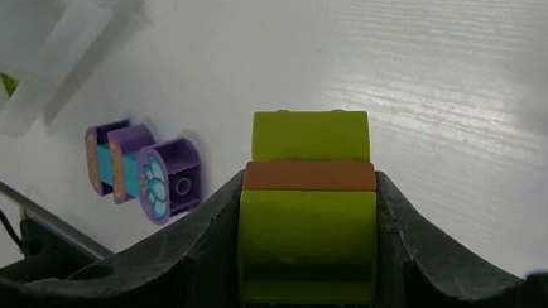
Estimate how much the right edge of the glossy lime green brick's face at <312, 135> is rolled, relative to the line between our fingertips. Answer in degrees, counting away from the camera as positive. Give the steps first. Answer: Normal (right, down, forward): (-0.10, -0.37, -0.92)
Line between the fingertips: (0.99, 0.01, -0.12)
Result: 1
